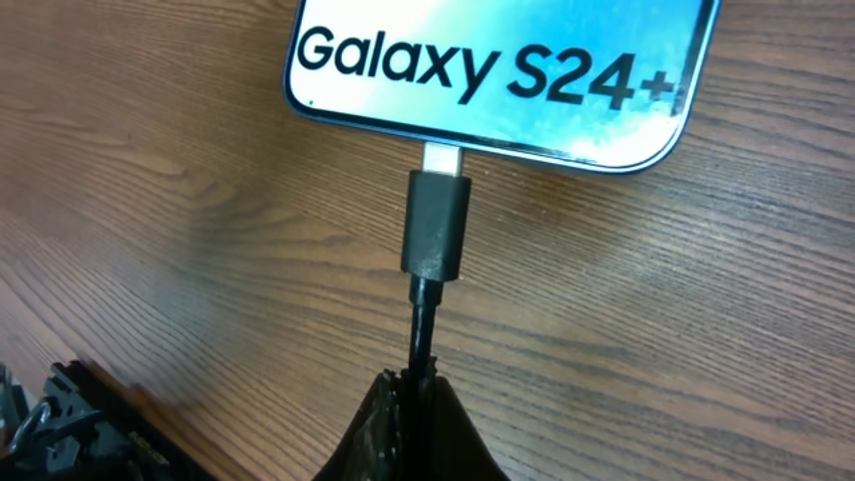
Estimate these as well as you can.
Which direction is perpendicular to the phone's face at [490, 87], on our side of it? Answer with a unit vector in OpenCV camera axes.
(-0.31, 0.02, -0.95)
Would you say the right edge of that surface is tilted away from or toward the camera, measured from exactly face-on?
toward the camera
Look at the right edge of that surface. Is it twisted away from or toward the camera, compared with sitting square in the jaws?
toward the camera
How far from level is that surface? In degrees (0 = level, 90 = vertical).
9°
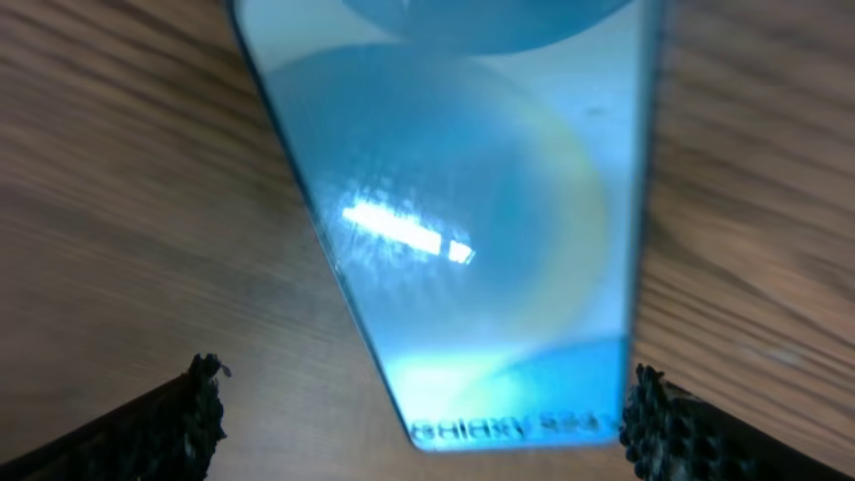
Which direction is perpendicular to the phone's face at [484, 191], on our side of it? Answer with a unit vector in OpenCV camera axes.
(-0.06, 0.57, -0.82)
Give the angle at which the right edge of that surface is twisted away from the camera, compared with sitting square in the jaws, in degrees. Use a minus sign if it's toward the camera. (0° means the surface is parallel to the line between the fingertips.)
-3
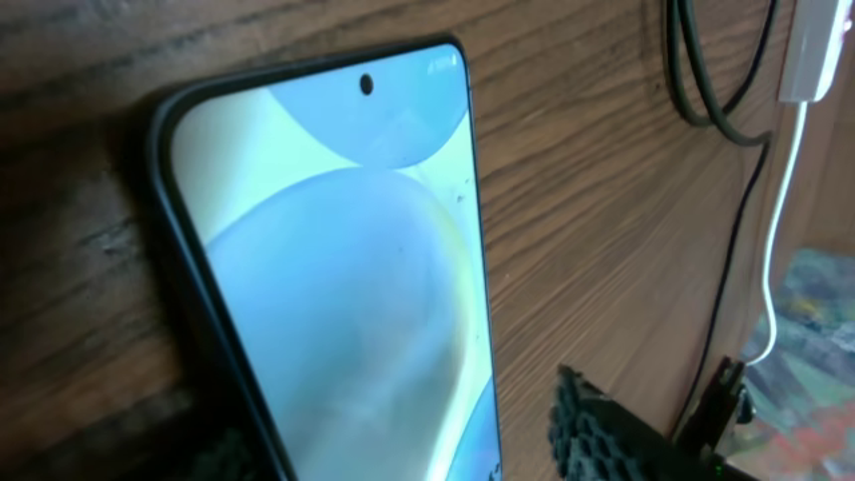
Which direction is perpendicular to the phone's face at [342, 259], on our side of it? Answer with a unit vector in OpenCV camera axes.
(0.68, 0.19, -0.71)
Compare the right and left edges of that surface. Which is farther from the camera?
the right edge
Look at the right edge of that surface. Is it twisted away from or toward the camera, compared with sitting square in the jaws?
away from the camera
